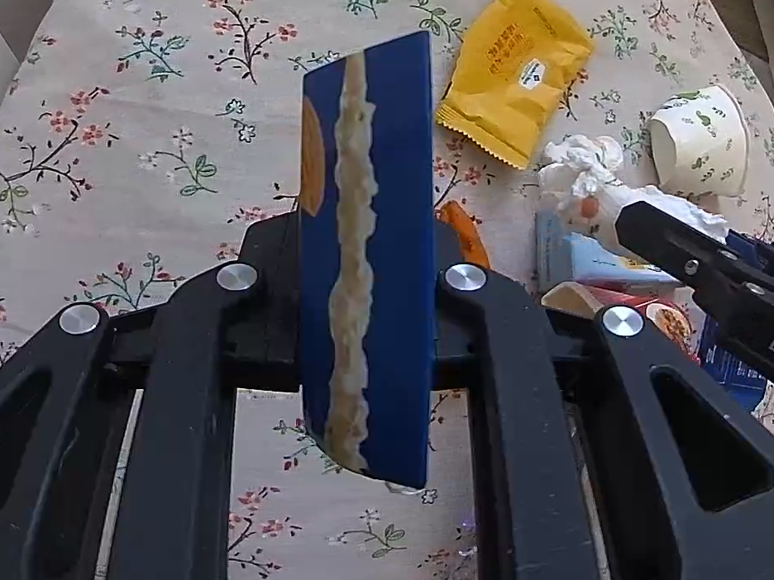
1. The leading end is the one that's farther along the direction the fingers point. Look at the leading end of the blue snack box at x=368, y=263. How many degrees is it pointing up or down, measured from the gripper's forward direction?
Up by 53°.
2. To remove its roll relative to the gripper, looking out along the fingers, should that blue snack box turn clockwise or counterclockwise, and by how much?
0°.
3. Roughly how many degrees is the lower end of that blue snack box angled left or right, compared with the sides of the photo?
0°.
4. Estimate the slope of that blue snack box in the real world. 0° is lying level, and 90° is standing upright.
6°.
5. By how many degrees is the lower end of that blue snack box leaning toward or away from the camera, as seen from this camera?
Away by 2°.
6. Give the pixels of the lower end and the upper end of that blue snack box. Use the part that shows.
x=366, y=489 and x=367, y=32
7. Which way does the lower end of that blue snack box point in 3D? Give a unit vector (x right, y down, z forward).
(0.00, 1.00, 0.08)
